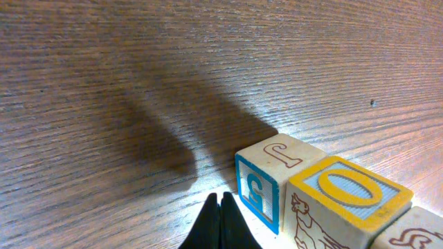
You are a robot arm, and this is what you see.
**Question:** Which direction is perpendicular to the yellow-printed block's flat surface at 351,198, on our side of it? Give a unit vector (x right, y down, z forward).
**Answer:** [-0.09, -0.90, -0.43]

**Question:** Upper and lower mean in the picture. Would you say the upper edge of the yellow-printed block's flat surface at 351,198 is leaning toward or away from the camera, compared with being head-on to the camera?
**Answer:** away from the camera

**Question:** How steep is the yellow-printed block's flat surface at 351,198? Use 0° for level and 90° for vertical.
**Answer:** 87°

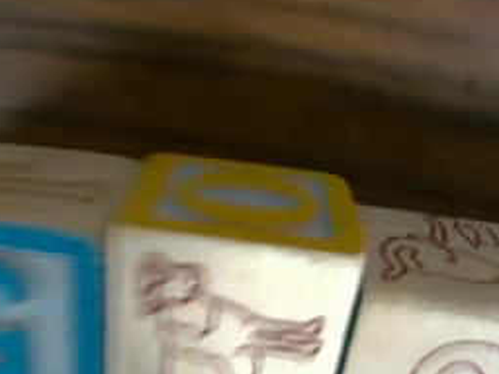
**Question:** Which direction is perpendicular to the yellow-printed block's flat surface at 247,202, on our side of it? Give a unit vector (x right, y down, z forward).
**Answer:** [0.12, -0.92, -0.38]

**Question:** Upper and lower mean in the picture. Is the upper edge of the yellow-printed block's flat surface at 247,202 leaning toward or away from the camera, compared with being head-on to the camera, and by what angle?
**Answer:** away from the camera by 66°

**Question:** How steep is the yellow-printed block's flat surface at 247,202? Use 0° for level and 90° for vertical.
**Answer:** 87°

